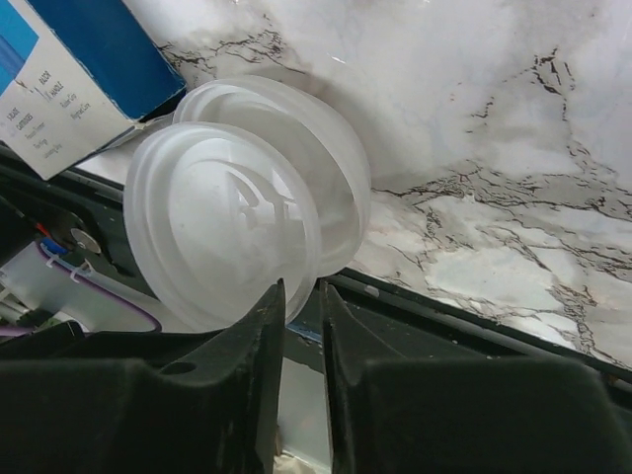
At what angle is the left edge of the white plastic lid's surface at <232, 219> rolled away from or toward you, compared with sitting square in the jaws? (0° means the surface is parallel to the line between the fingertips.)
23° away from me

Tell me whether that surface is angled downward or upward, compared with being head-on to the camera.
Downward

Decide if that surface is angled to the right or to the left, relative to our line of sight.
To the left

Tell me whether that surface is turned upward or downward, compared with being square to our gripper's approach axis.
Upward

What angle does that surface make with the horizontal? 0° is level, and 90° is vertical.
18°

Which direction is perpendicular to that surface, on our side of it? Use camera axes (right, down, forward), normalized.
(-0.40, 0.45, -0.80)

